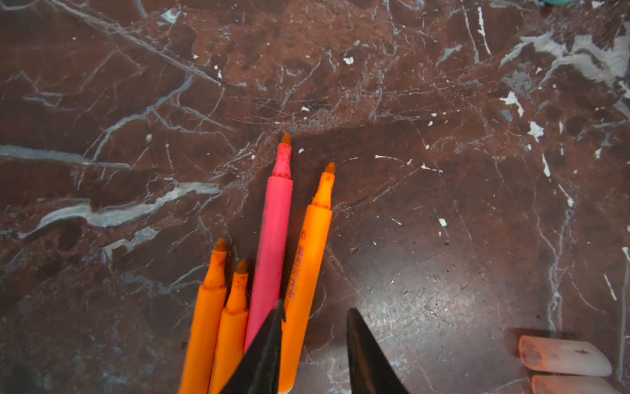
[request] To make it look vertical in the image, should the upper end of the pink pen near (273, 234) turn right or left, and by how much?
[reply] turn it 8 degrees left
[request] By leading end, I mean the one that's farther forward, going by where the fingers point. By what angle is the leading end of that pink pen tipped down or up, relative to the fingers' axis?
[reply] 58 degrees up
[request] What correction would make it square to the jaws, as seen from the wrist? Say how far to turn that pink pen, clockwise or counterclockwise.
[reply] turn it 9 degrees counterclockwise
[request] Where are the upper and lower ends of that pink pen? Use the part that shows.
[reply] (287, 133) and (256, 353)
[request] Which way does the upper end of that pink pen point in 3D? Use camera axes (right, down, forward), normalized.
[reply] (0.13, -0.99, 0.10)
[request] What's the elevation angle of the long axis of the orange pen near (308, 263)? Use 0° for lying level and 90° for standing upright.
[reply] 1 degree
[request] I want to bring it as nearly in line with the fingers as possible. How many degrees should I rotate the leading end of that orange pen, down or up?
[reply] turn it 58 degrees down
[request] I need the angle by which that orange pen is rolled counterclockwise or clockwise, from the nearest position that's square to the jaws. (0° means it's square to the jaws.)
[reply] 16 degrees clockwise
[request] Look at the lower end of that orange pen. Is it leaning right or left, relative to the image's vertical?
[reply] left
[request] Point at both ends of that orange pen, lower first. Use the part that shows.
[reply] (280, 393) and (329, 162)
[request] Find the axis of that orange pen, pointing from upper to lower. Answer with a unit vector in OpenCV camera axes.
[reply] (-0.22, 0.97, -0.10)
